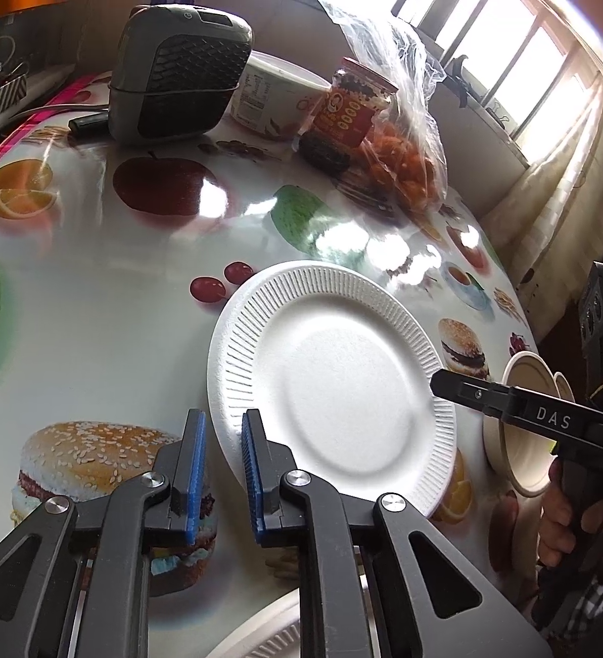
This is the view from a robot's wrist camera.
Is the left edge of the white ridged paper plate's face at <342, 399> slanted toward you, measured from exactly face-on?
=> Yes.
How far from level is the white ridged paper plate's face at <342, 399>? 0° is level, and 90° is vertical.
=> 1 degree.
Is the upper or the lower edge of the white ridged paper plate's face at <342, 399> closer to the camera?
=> Lower.
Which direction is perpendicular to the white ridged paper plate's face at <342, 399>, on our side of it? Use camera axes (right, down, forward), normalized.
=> [0.48, -0.47, -0.74]
